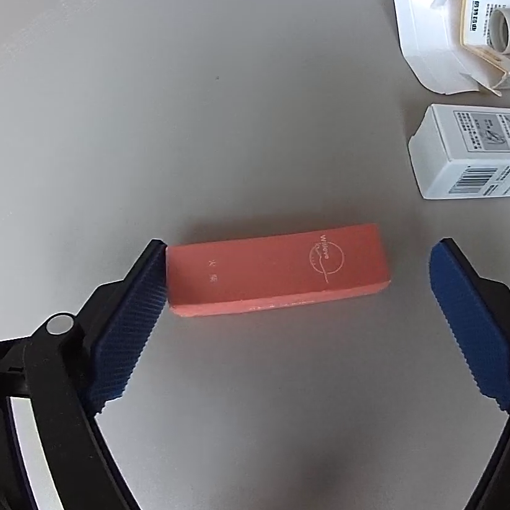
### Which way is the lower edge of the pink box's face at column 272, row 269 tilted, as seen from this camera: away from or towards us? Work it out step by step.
Normal (right, down, forward): [-0.03, -0.27, -0.96]
Result: towards

